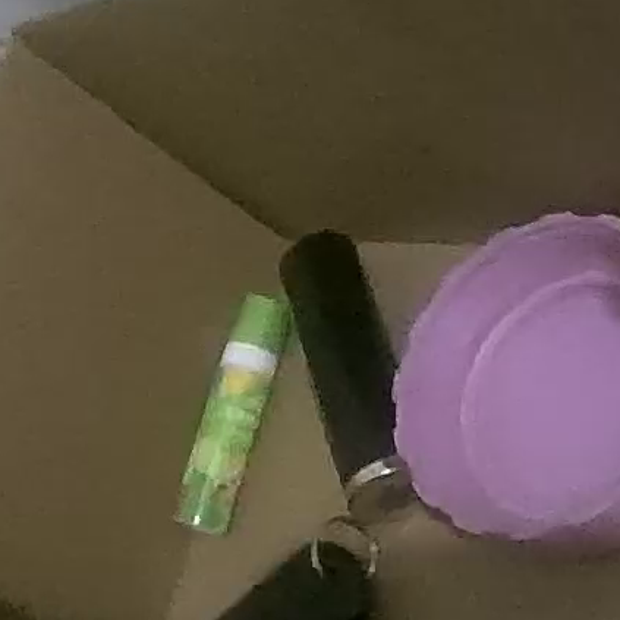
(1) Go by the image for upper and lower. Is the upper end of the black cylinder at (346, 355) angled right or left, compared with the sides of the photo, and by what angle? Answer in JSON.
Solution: {"direction": "left", "degrees": 12}
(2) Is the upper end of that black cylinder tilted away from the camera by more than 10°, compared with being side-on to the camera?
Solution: Yes
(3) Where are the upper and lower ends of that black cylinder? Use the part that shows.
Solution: (321, 231) and (373, 479)
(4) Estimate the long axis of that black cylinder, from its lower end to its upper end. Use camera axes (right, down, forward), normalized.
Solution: (-0.16, -0.80, 0.58)
